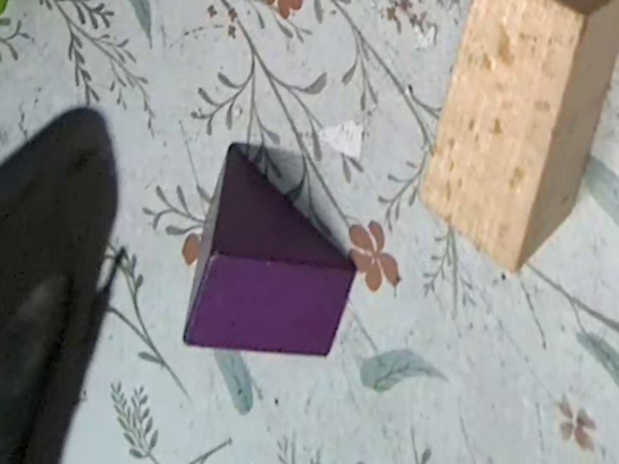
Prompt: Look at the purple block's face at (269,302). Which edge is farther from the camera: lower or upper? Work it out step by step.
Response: Normal (right, down, forward): x=0.06, y=0.67, z=-0.74
Result: lower

